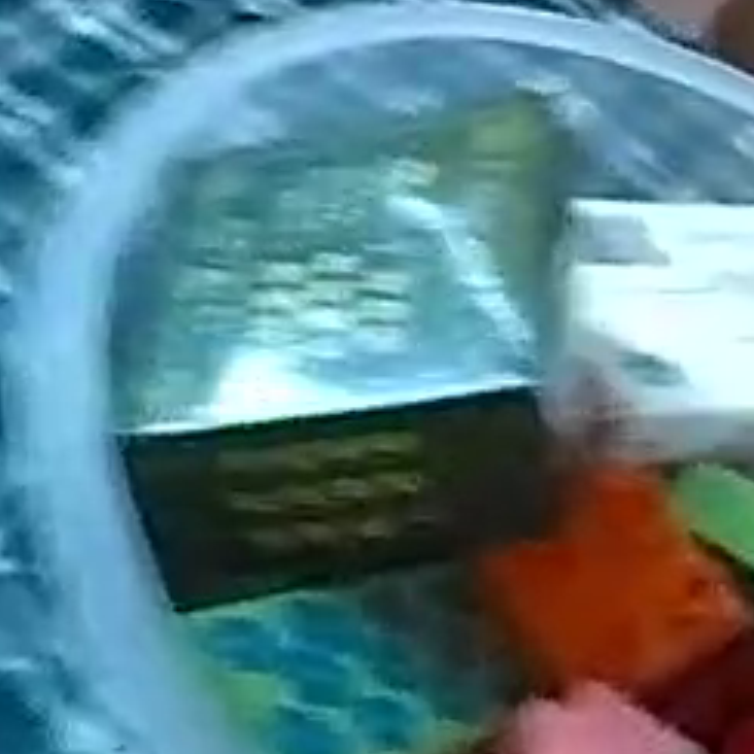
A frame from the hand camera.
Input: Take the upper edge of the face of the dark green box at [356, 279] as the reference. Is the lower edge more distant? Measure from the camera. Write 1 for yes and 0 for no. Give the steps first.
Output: Normal (right, down, forward): (-0.21, -0.69, -0.69)
Result: 0
